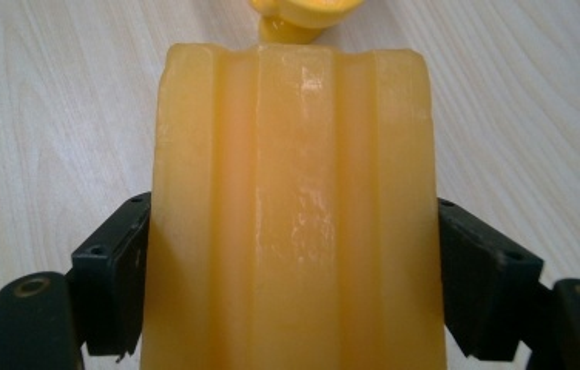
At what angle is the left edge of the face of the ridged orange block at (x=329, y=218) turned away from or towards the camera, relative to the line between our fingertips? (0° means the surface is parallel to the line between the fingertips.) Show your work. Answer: Normal (right, down, forward): x=0.15, y=-0.16, z=-0.97
Line between the fingertips: x=0.99, y=0.01, z=0.12
Result: towards by 2°
